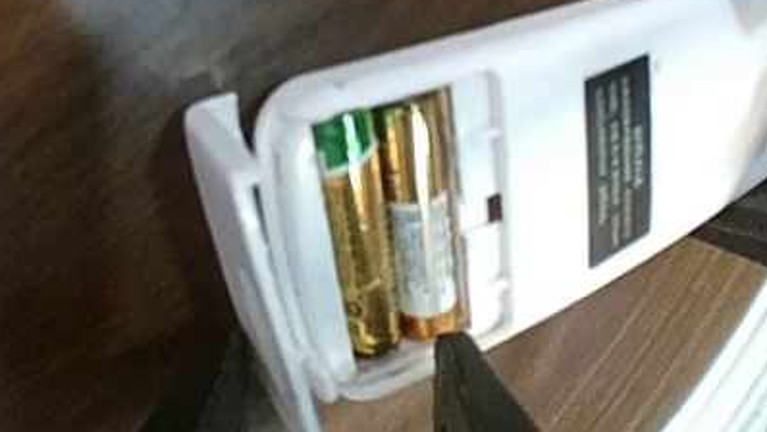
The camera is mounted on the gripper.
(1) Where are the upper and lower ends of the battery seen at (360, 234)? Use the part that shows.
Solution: (339, 114) and (381, 354)
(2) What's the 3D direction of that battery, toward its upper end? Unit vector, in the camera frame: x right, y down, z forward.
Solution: (-0.14, -0.88, -0.45)
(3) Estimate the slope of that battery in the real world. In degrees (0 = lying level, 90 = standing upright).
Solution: 2 deg
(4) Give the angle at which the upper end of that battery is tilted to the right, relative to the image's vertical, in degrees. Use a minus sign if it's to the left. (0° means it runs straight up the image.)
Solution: -10
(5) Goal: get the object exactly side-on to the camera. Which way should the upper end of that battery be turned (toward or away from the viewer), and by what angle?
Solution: turn it 29 deg away from the viewer
